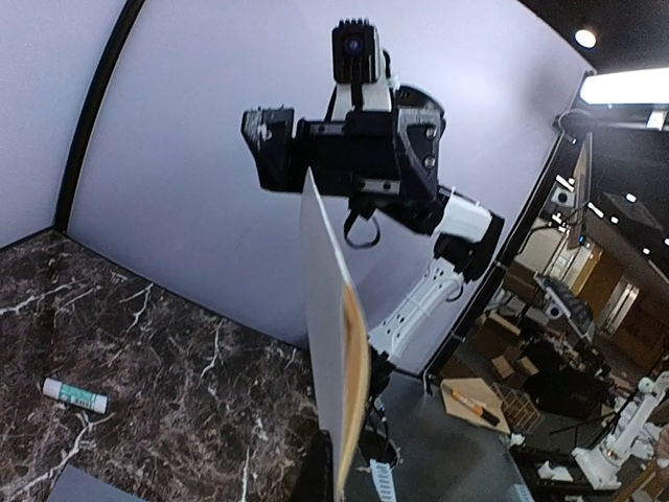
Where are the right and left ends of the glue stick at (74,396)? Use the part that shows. (106,405) and (43,385)
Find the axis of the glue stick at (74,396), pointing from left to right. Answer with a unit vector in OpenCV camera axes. (0.85, 0.31, 0.42)
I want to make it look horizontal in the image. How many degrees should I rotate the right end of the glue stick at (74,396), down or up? turn it 18 degrees up
